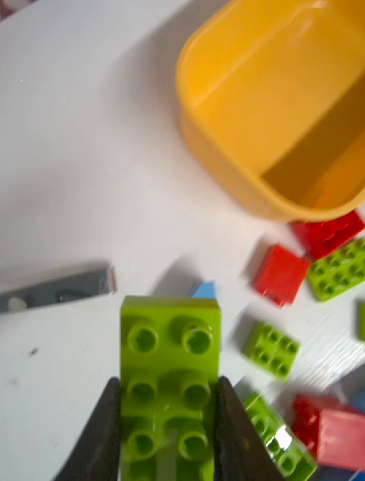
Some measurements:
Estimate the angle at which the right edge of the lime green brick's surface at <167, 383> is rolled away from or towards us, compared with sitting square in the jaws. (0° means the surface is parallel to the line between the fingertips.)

towards by 4 degrees

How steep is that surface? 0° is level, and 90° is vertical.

13 degrees

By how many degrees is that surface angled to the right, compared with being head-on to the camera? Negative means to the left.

-3

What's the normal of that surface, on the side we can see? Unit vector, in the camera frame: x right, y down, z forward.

[0.01, 0.05, -1.00]

